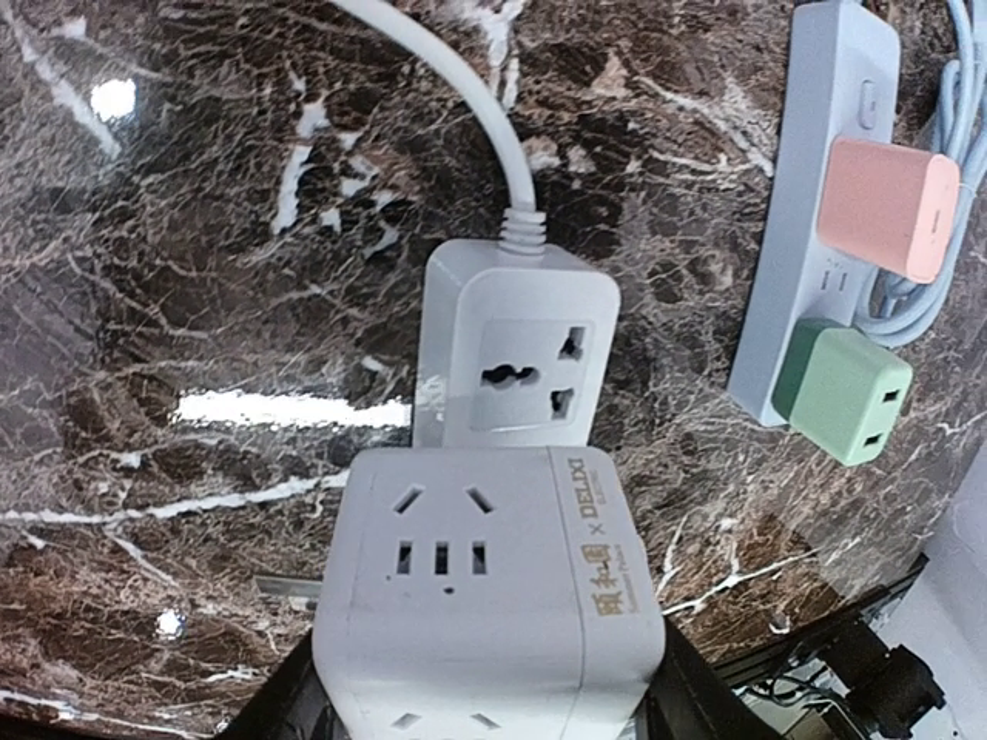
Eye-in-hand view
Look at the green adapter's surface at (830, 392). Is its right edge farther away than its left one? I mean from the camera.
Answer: no
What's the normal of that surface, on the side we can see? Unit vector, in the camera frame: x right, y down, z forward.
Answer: [-0.96, 0.04, -0.29]
